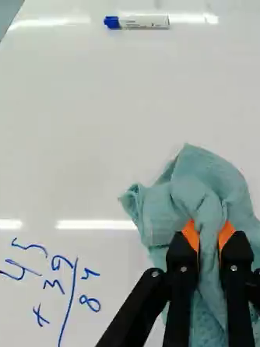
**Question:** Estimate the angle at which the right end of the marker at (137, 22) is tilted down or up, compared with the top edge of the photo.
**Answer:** Up by 2 degrees

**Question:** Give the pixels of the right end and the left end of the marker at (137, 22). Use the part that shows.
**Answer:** (168, 21) and (104, 23)

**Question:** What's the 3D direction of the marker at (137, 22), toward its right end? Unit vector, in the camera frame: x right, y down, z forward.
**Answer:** (0.95, -0.11, -0.28)

